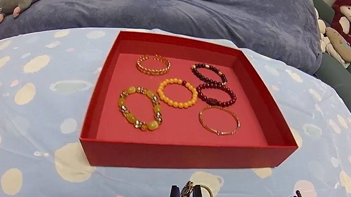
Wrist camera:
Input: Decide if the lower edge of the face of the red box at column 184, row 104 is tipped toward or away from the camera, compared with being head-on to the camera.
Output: toward
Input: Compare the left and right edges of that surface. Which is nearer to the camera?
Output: left
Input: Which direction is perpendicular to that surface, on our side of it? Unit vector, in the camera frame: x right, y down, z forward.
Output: [0.19, -0.73, -0.66]
